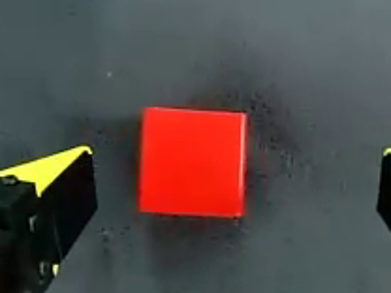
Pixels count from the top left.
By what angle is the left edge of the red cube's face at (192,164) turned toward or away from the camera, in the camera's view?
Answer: 2 degrees away
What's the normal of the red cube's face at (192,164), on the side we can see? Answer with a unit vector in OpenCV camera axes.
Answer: [-0.03, -0.03, -1.00]
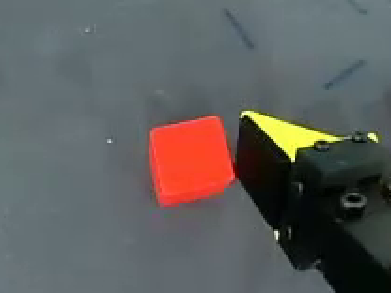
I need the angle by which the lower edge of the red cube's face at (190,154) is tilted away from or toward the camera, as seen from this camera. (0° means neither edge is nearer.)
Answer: 15 degrees toward
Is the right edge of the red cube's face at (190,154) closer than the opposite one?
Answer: no
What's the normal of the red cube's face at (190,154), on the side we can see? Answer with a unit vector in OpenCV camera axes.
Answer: [0.14, -0.28, -0.95]
